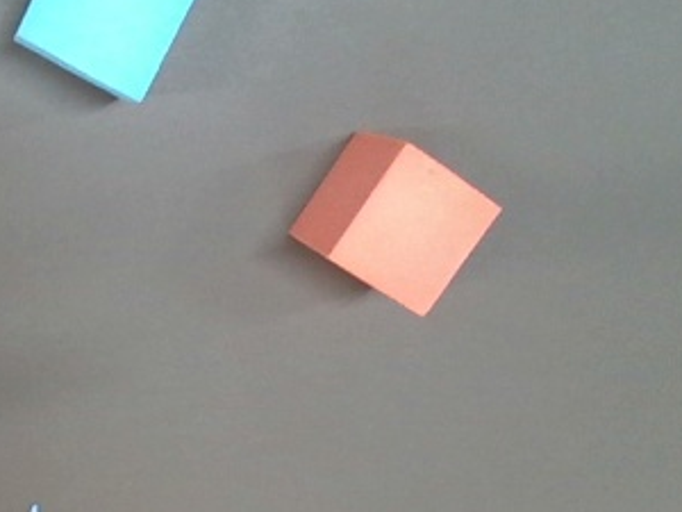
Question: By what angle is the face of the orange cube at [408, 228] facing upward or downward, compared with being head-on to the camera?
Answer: downward by 12 deg

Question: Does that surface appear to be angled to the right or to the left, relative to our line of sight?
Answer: to the right

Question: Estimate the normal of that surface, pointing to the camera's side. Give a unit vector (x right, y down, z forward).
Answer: [0.33, 0.22, -0.92]

